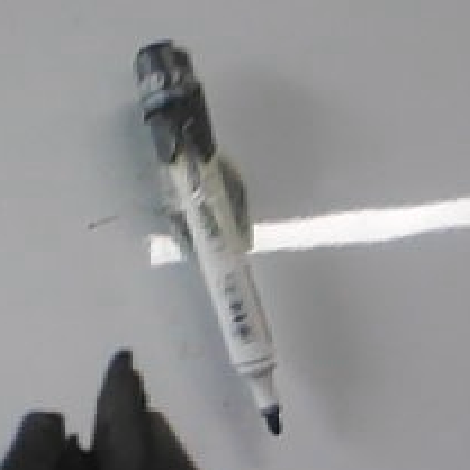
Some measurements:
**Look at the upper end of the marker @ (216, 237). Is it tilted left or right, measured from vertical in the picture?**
Left

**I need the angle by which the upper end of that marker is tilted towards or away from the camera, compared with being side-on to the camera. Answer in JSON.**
{"direction": "towards", "degrees": 5}

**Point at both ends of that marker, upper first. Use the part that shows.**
(157, 42) and (276, 433)

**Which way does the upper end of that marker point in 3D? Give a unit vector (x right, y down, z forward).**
x=-0.29, y=-0.95, z=-0.08

